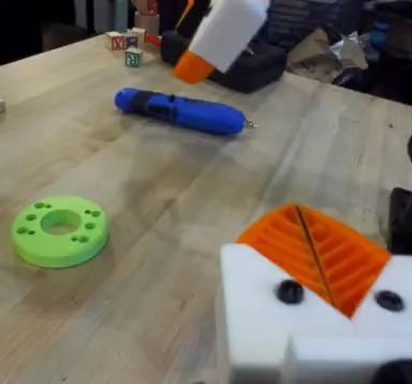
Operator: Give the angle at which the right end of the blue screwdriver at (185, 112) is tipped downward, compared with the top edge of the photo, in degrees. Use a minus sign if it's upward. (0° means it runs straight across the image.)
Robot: 13
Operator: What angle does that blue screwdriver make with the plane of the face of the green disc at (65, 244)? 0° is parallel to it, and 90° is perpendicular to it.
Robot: 1 degree
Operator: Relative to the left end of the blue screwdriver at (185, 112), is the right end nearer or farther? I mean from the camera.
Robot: nearer
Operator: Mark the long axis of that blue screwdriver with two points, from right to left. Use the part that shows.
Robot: (253, 127) and (115, 96)
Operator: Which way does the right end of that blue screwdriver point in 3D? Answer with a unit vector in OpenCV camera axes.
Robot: x=0.96, y=0.24, z=-0.13
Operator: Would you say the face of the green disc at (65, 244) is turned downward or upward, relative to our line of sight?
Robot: upward
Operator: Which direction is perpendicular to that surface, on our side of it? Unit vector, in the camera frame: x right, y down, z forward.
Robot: x=0.14, y=-0.79, z=-0.59
